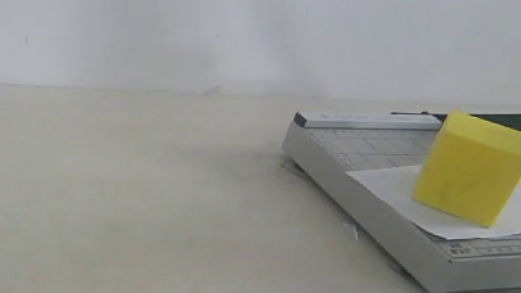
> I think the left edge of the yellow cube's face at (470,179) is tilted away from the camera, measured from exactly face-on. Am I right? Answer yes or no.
Yes
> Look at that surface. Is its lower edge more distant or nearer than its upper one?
More distant
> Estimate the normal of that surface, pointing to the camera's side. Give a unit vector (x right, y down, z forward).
(-0.44, 0.23, -0.87)
